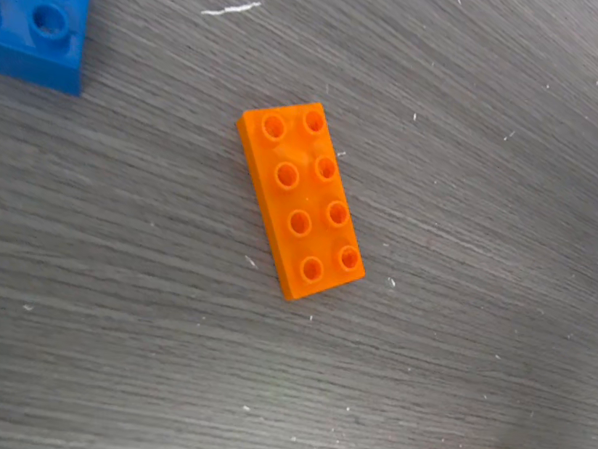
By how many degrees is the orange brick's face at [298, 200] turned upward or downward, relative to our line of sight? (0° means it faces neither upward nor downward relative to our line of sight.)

14° up

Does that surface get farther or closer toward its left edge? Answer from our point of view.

Closer

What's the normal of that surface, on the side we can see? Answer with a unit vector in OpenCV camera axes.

x=0.35, y=-0.19, z=-0.92

